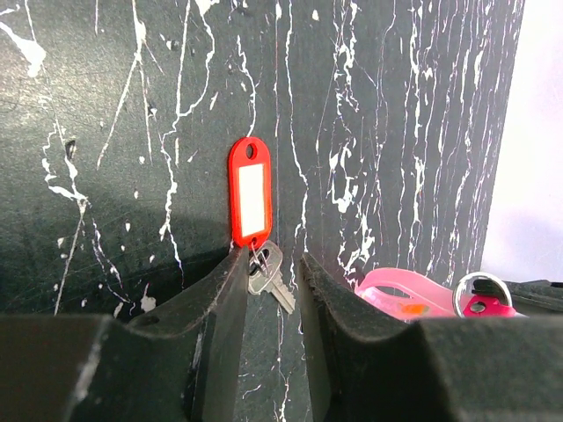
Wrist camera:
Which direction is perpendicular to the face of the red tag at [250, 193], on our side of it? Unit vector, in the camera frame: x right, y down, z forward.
x=0.77, y=0.15, z=-0.62
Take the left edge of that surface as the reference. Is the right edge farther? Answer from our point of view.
yes
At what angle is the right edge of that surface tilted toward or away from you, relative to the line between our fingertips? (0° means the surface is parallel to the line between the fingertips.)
away by 49 degrees
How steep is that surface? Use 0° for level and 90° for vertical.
1 degree
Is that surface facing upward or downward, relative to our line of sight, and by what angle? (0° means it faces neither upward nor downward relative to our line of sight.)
down by 10 degrees
